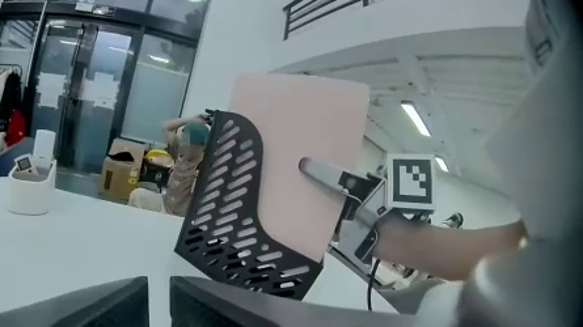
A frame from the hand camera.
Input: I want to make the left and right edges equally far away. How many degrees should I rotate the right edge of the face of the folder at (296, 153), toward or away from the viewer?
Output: turn it away from the viewer by 6°
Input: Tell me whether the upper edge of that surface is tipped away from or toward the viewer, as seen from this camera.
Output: away
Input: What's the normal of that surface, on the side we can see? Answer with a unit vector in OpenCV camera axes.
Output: [-0.12, -0.16, -0.98]
